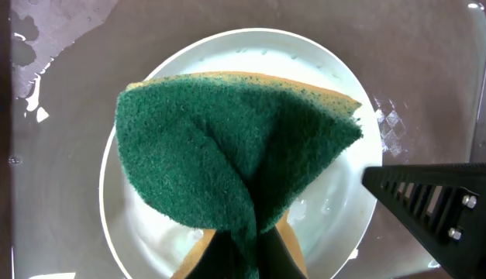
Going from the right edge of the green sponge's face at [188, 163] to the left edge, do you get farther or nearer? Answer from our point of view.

Farther

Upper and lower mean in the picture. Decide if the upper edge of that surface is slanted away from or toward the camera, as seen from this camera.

Toward

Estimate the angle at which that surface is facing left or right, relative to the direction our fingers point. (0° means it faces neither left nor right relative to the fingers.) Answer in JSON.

{"direction": "left", "degrees": 5}

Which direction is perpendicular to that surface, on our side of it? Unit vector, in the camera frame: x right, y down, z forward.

(-0.11, 0.09, -0.99)

